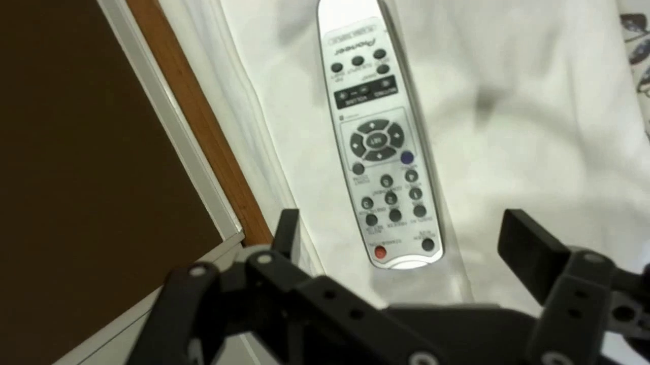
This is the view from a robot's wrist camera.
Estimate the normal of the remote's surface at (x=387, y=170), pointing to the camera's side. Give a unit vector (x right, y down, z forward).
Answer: x=-0.26, y=0.23, z=-0.94
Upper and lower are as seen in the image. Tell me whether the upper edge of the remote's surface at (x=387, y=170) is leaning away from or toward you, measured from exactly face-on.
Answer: Toward me
